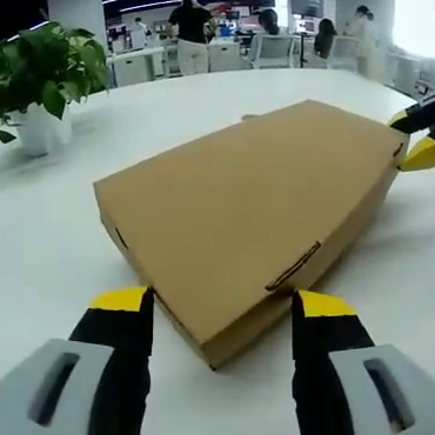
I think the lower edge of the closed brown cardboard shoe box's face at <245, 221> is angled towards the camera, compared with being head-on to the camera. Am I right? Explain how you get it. Normal (right, down, forward): [-0.06, -0.70, -0.71]
Result: yes
